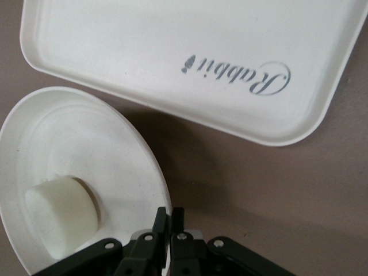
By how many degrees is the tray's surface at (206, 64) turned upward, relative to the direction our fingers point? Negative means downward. 2
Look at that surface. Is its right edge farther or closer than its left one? Closer.
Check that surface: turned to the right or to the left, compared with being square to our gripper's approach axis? Left.
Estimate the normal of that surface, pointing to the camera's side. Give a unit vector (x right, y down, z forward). (-0.33, 0.08, -0.94)
